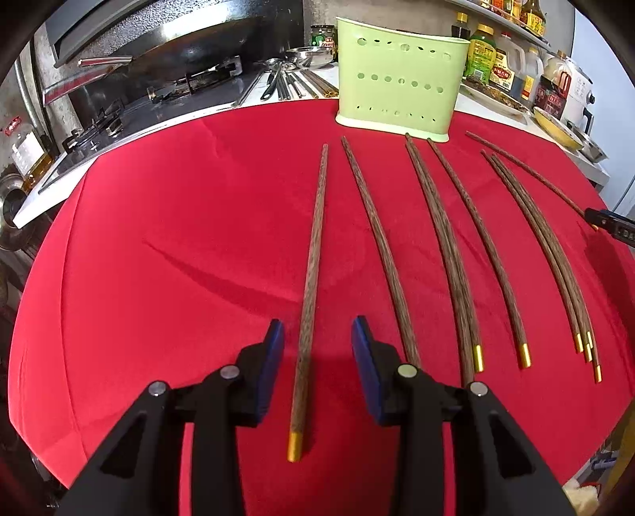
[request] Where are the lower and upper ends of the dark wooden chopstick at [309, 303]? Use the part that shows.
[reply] [293, 462] and [325, 143]
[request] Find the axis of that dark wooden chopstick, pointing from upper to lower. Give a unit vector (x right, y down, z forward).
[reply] (-0.08, 0.84, -0.54)
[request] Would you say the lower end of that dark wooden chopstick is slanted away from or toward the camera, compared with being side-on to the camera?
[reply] toward
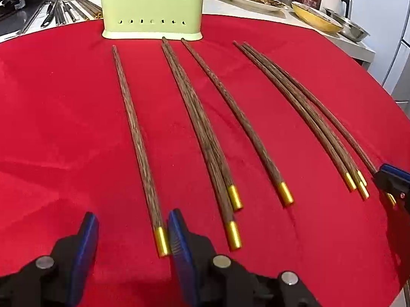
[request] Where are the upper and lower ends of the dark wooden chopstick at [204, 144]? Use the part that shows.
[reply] [162, 42] and [236, 249]
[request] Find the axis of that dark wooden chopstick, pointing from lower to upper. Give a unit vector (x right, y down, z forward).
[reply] (-0.26, -0.77, 0.58)
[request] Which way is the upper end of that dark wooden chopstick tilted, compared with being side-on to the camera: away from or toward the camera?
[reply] away
